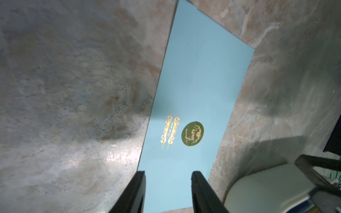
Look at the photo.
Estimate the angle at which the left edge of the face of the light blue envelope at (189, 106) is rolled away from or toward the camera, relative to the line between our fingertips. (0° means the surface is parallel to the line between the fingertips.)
toward the camera by 21°
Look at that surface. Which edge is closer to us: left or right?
the left edge
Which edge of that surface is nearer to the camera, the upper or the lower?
the upper edge
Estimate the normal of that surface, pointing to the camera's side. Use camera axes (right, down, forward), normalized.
x=0.38, y=0.27, z=-0.89
